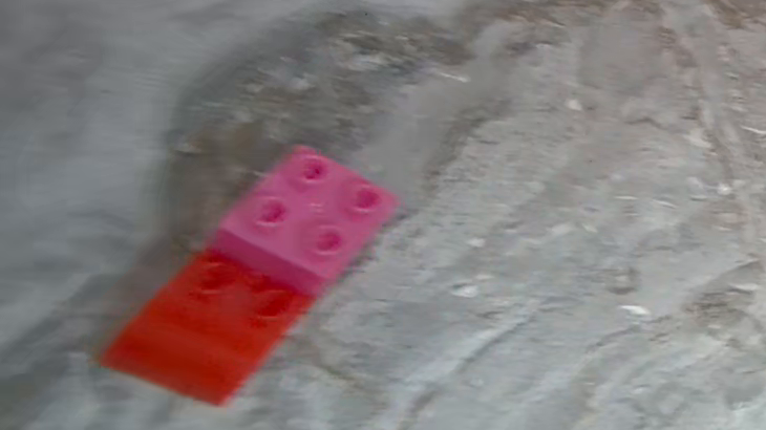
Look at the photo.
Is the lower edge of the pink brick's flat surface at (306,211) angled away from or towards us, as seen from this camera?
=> Towards us.
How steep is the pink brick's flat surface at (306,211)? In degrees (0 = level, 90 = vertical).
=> 11 deg.
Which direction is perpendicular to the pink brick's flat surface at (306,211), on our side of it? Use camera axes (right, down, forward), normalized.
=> x=0.02, y=-0.34, z=-0.94
